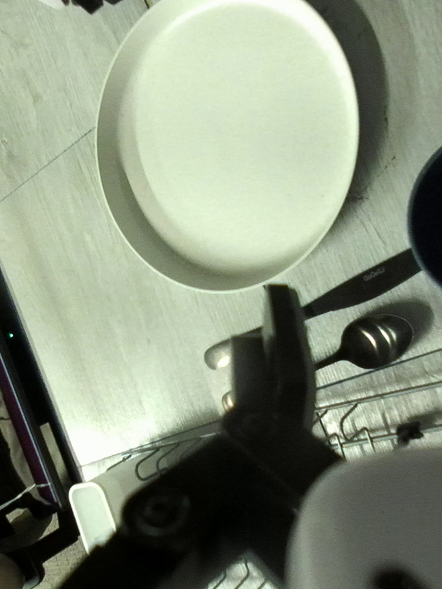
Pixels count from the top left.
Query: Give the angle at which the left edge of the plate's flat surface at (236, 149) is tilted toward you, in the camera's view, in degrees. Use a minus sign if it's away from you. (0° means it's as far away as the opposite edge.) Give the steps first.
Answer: Normal (right, down, forward): (-0.53, 0.14, -0.84)
Result: -31
